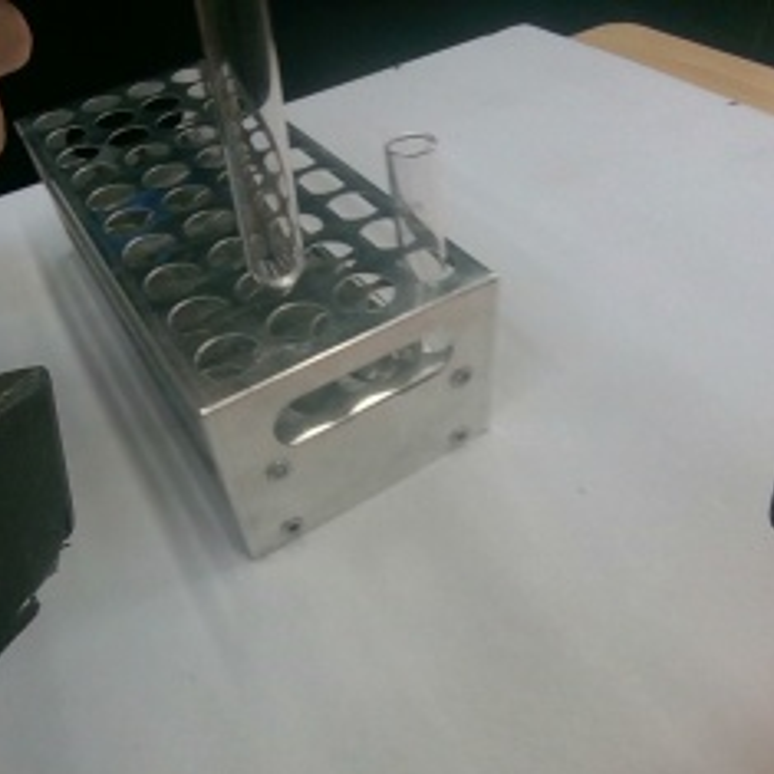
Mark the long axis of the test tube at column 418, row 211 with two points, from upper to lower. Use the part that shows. column 407, row 133 and column 429, row 285
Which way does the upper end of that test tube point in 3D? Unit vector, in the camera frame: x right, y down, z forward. x=-0.16, y=-0.71, z=-0.68
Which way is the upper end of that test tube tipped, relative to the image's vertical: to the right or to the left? to the left
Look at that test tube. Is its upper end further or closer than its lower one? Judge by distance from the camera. closer
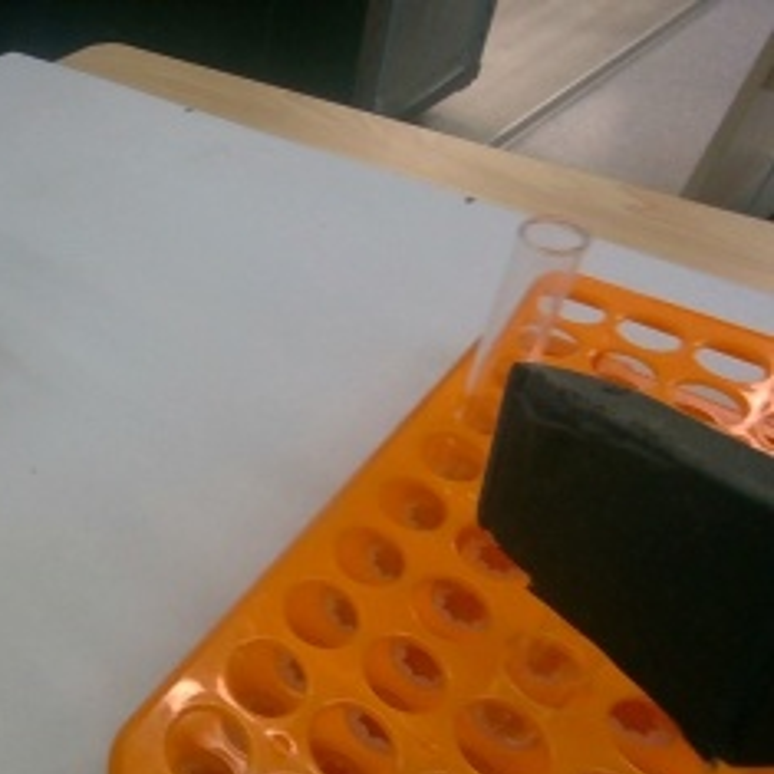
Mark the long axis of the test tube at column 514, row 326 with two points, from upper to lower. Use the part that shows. column 570, row 221 and column 464, row 422
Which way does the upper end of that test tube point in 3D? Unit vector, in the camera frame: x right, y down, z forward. x=0.15, y=-0.53, z=-0.83
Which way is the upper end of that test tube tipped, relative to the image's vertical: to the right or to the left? to the right
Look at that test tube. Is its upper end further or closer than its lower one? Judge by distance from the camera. closer
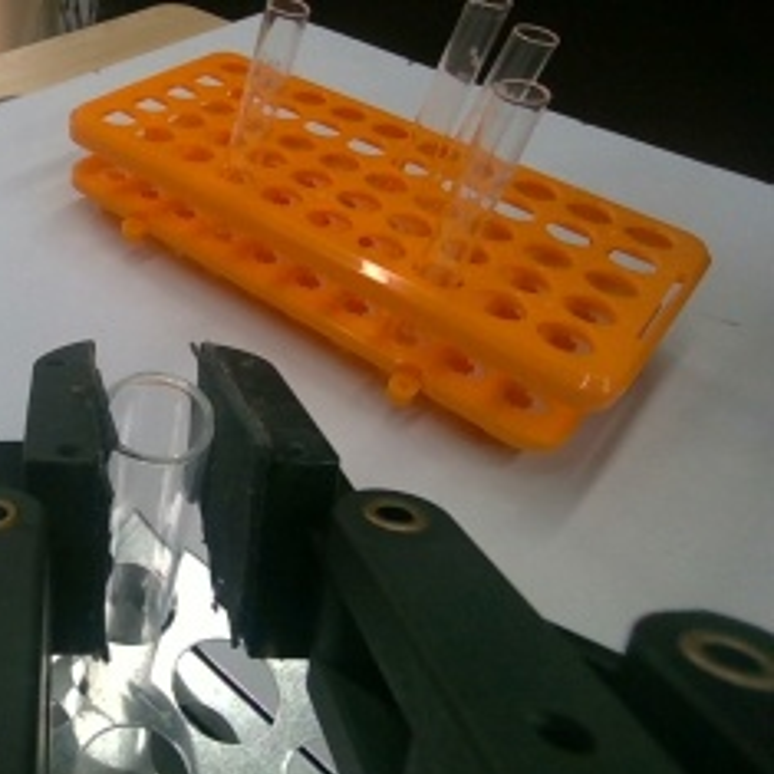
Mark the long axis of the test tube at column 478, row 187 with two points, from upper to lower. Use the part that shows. column 525, row 79 and column 436, row 283
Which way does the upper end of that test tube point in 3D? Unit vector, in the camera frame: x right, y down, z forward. x=0.27, y=-0.68, z=-0.69
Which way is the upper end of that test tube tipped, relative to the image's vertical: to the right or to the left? to the right
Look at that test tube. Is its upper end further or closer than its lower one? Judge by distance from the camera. closer
